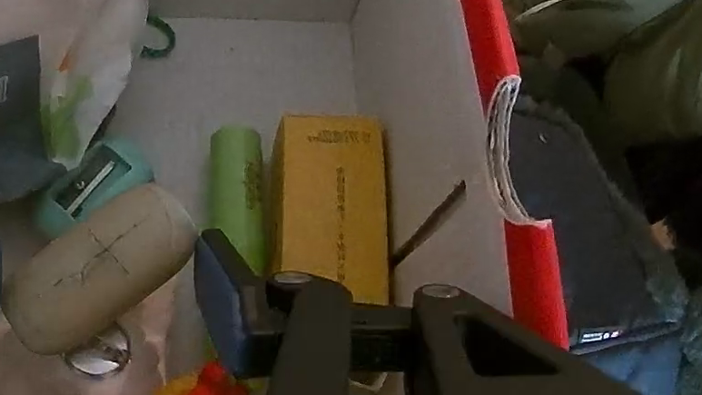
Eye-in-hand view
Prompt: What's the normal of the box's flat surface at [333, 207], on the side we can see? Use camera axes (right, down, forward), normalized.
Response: x=0.20, y=-0.35, z=-0.92

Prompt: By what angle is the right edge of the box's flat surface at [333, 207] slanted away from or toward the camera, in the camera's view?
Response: 11° away.

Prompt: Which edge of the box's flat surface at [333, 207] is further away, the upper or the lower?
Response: Upper.

